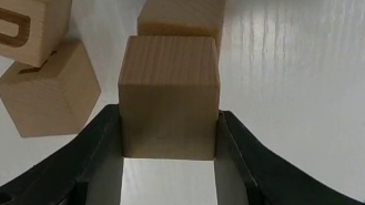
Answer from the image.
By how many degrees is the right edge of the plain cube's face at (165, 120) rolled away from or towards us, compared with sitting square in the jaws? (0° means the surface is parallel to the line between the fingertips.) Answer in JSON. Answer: {"direction": "towards", "degrees": 4}
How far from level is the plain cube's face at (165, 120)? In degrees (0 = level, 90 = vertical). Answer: 7 degrees
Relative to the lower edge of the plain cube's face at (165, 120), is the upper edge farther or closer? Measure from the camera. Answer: Closer
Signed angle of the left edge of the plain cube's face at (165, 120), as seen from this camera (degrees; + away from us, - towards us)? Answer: 5
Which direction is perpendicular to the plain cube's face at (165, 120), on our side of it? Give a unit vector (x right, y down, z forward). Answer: x=-0.04, y=0.57, z=-0.82
